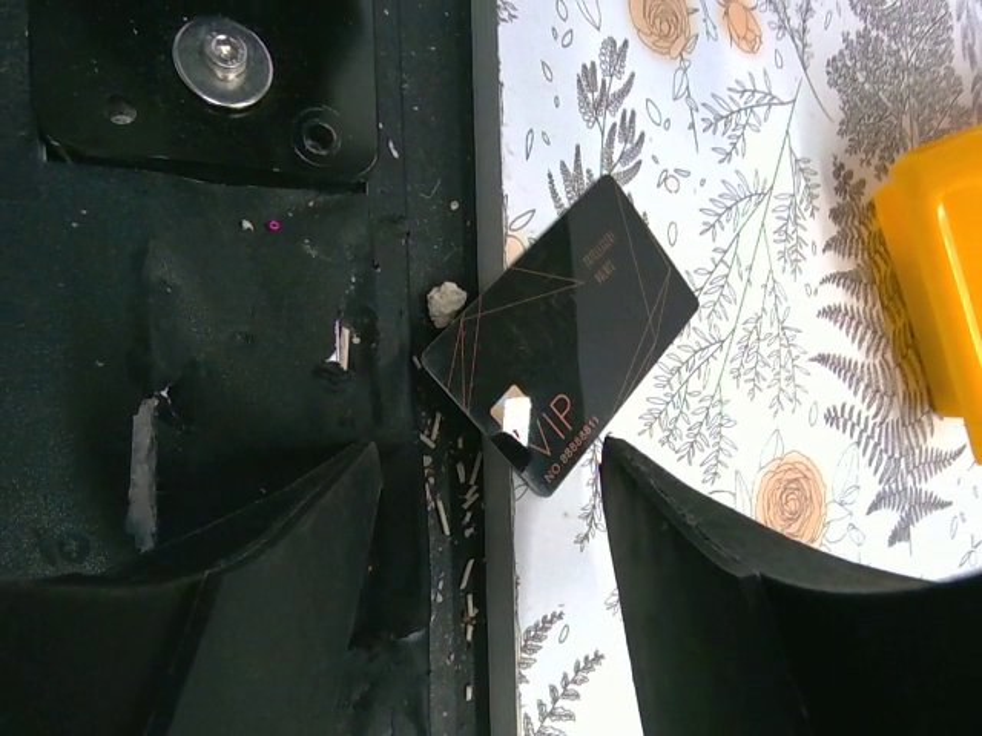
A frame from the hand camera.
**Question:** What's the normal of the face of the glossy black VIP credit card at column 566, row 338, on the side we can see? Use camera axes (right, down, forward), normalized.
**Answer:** (0.45, -0.07, -0.89)

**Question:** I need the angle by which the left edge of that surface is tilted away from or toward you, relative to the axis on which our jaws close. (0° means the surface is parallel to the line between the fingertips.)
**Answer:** 27 degrees toward me.

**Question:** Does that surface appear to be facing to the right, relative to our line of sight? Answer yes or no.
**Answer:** Yes.

